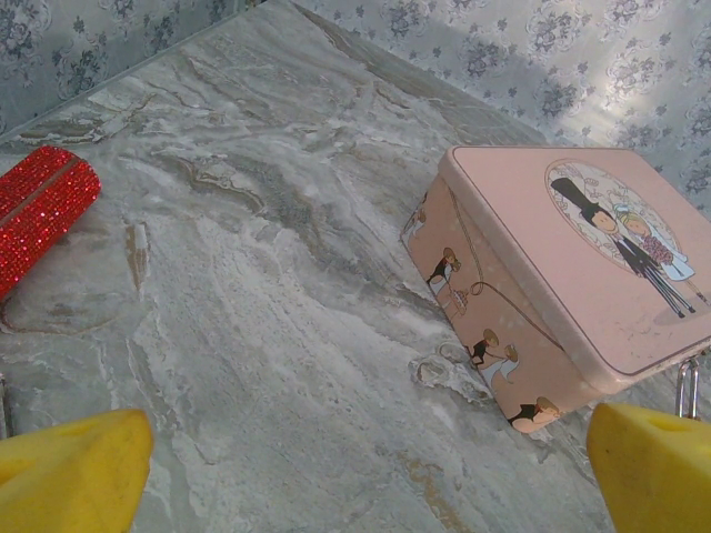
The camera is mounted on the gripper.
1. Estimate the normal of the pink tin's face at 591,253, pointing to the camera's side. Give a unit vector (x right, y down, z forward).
x=0.33, y=-0.60, z=-0.73
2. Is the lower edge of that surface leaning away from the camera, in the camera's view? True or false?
False
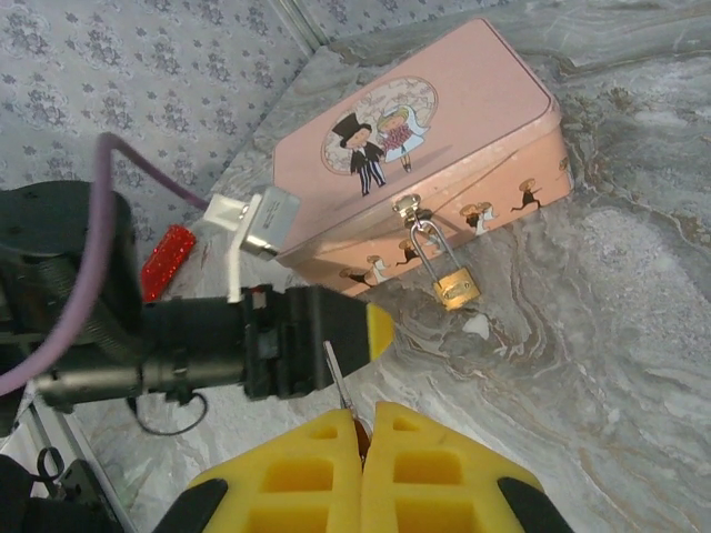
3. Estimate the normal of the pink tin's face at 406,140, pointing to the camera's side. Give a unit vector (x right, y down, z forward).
x=-0.51, y=-0.52, z=-0.68
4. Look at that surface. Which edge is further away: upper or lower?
Upper
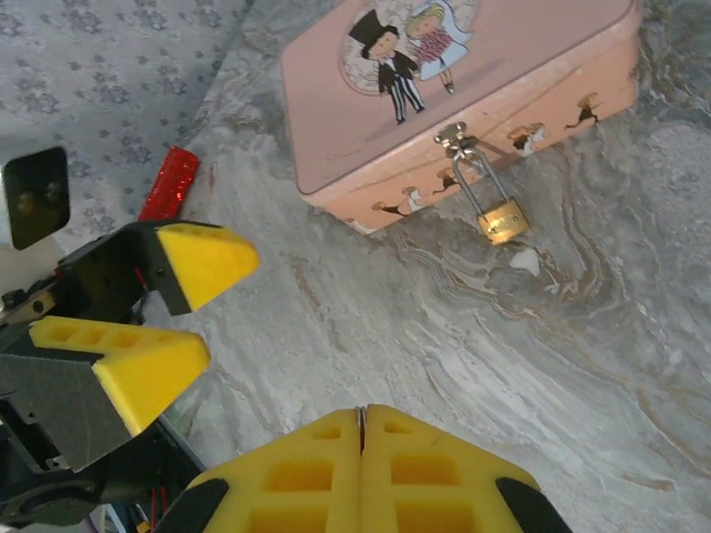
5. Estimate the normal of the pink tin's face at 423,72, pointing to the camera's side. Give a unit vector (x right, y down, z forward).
x=-0.54, y=-0.28, z=-0.79
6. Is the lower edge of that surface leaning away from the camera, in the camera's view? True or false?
False
